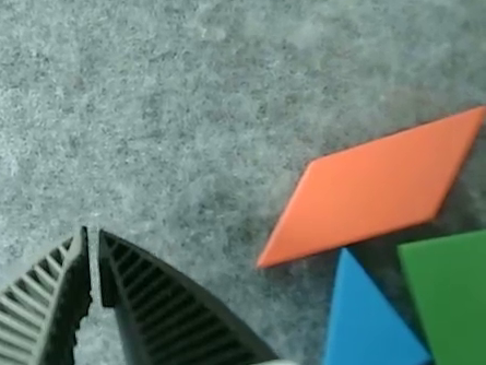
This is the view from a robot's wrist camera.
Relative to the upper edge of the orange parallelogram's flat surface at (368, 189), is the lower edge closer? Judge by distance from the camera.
Yes
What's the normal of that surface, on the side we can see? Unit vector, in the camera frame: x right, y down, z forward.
[-0.20, -0.26, -0.95]
